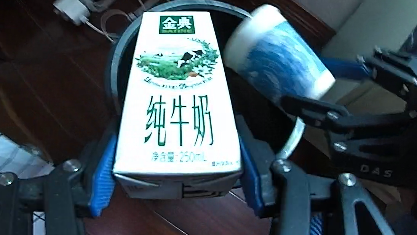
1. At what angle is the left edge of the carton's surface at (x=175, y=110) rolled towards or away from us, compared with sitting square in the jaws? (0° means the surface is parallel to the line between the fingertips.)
Away from us by 1°.
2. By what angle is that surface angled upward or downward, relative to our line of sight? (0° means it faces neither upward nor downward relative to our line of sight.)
Upward by 37°.
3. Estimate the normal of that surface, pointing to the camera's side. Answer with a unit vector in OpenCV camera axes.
[0.10, -0.58, -0.81]
